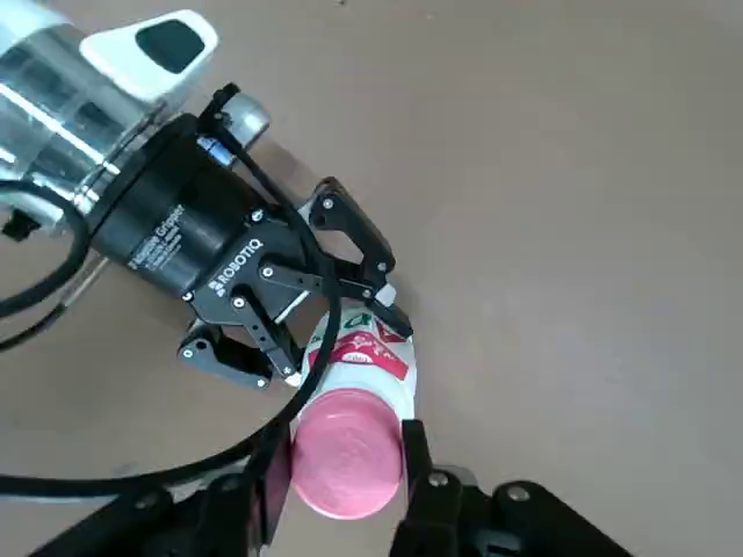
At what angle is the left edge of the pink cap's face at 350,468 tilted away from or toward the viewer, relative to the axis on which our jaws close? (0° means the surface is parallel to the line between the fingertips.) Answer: 0°
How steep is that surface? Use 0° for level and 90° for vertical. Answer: 8°
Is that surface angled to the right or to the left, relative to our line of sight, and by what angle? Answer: 3° to the left
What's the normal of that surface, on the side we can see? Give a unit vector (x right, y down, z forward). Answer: x=0.00, y=-0.11, z=-0.99
